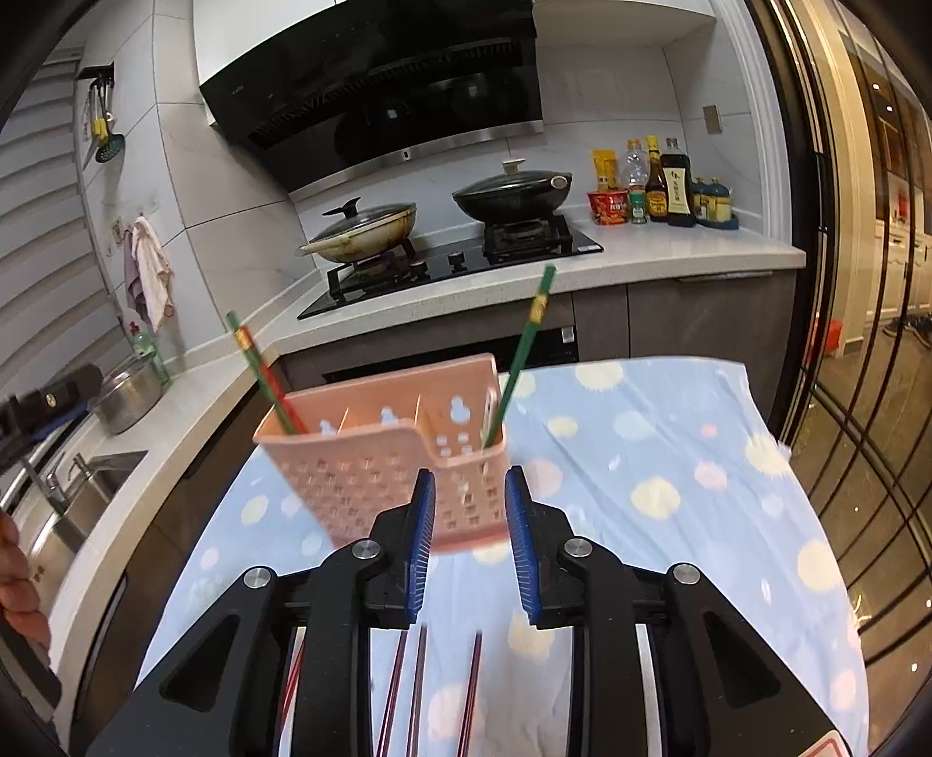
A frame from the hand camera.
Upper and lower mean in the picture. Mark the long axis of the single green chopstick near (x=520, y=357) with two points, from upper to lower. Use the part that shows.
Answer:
(x=553, y=265) and (x=486, y=449)
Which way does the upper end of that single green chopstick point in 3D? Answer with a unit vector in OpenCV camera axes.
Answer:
[0.30, -0.92, -0.26]
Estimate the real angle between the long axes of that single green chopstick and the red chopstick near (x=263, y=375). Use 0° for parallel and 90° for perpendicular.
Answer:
45°
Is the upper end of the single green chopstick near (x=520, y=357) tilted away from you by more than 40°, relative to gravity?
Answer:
no
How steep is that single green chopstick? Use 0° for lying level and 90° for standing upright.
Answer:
55°
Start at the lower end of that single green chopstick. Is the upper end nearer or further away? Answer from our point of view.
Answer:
nearer
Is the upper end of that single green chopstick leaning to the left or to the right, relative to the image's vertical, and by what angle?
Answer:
20° right
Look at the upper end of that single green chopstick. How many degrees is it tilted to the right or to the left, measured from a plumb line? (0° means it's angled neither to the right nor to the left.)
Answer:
31° right
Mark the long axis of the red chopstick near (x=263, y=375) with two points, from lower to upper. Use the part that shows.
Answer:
(x=300, y=437) and (x=231, y=311)
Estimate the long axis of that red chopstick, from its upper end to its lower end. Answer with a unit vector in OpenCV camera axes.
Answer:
[0.45, 0.86, 0.22]
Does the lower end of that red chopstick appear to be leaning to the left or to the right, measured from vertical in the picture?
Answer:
right
